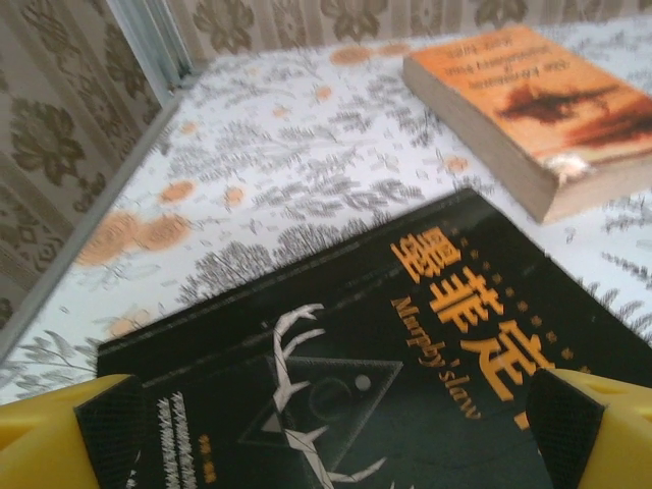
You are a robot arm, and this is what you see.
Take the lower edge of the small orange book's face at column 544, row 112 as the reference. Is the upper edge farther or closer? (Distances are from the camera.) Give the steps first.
Normal (right, down, forward): [-0.08, -0.67, -0.74]
Result: farther
